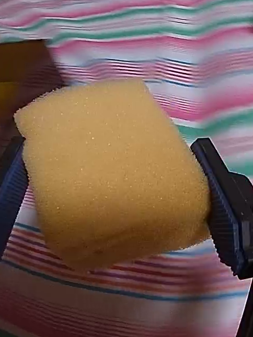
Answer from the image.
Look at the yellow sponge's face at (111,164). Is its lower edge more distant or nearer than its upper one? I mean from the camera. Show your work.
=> Normal (right, down, forward): [0.00, -0.53, -0.85]
Result: Nearer
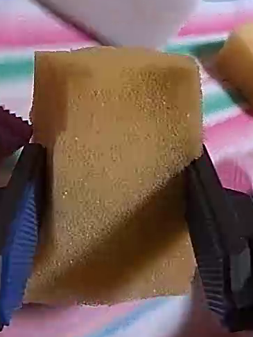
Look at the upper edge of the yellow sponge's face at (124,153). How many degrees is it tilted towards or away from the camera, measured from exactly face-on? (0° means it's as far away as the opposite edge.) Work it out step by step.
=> Normal (right, down, forward): [0.21, 0.04, -0.98]
Result: Towards by 1°
